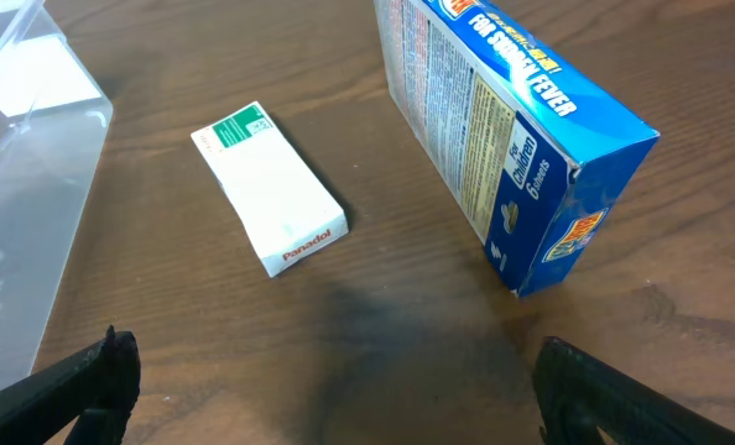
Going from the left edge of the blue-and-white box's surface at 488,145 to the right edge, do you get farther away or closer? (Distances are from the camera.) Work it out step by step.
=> Normal (right, down, forward): [-0.93, 0.36, -0.08]
Result: closer
